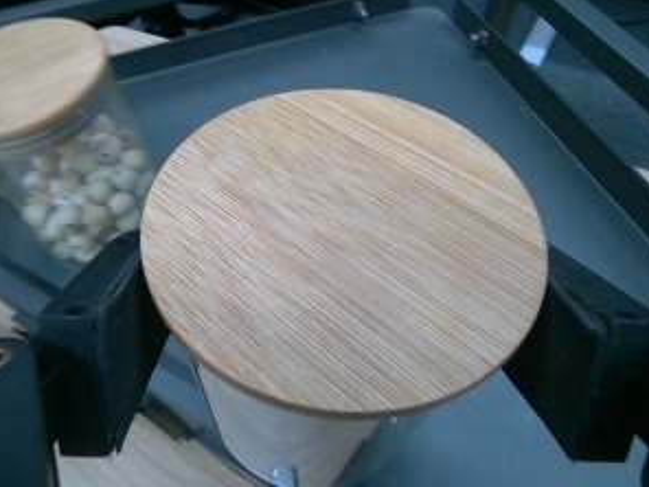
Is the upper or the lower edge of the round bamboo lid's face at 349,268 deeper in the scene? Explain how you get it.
Normal (right, down, forward): [0.07, -0.52, -0.85]
Result: Upper

